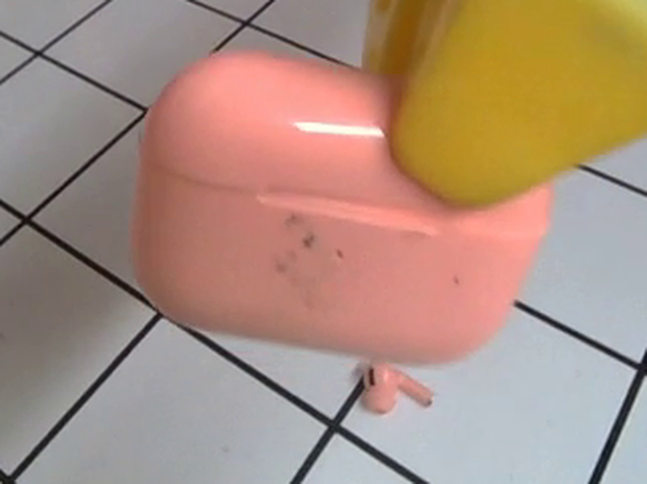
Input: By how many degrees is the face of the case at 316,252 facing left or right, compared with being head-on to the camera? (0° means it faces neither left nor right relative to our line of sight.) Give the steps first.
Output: Normal (right, down, forward): (0.03, 0.54, -0.84)
Result: 2 deg right
